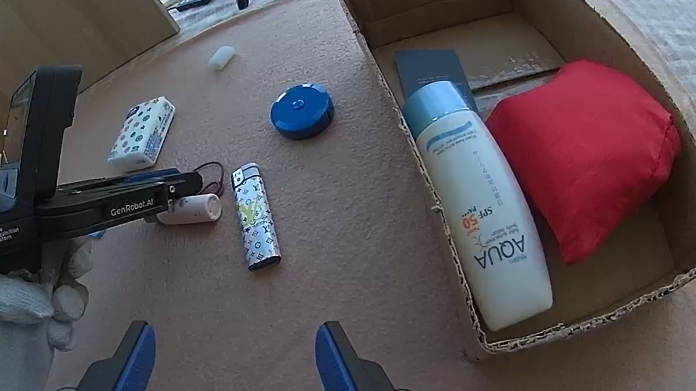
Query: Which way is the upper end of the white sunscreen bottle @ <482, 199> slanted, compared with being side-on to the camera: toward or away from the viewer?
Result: Away.
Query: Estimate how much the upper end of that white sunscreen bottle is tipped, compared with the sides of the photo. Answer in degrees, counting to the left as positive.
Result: 22
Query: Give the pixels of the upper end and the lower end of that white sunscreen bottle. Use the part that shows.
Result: <425, 84> and <520, 321>
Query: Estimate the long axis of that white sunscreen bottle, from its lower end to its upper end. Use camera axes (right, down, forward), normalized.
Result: [-0.22, -0.84, 0.49]
